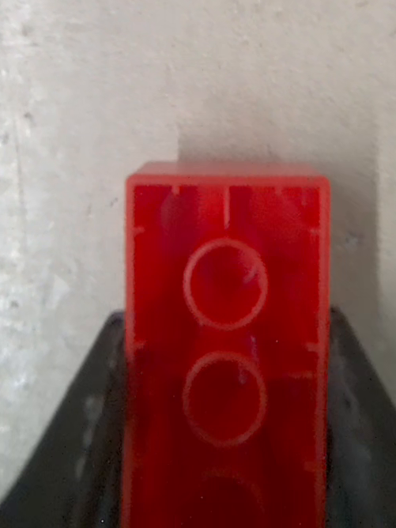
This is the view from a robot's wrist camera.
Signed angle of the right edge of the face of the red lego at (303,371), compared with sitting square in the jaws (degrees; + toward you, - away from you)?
1
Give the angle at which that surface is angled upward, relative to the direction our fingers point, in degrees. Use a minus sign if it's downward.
35
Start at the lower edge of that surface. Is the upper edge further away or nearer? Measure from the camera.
nearer
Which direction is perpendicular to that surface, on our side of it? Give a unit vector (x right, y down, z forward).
(-0.06, 0.22, -0.97)
